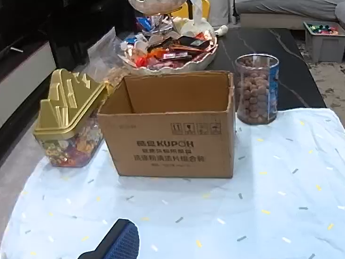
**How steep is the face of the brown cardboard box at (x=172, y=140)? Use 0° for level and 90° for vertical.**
89 degrees

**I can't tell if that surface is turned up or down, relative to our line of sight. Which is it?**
down

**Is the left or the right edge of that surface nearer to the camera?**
right

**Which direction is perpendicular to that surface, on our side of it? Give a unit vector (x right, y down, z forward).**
(-0.22, 0.61, -0.76)

